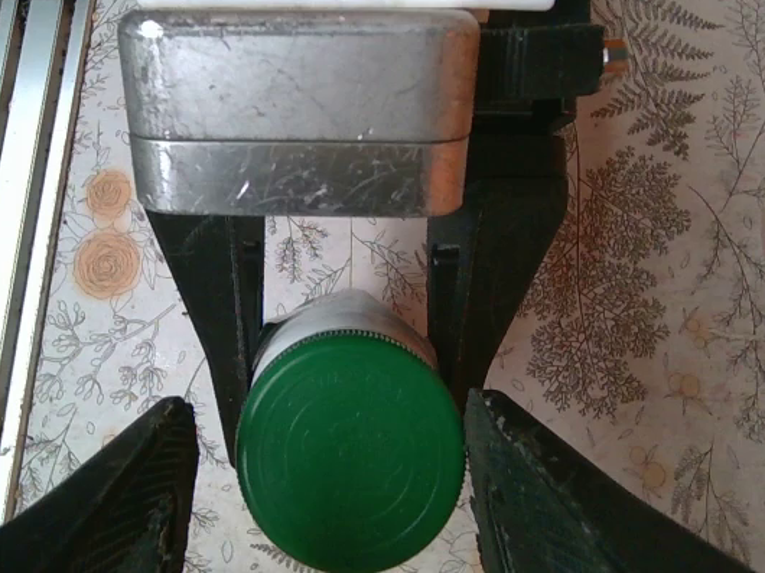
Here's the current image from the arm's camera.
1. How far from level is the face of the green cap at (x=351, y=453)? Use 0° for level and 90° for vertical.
7°
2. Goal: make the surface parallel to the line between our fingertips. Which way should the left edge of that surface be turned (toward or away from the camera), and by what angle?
0°
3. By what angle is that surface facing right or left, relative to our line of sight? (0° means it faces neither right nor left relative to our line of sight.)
Right by 3°
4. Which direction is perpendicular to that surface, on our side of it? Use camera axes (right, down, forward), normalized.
x=0.10, y=0.01, z=-0.99
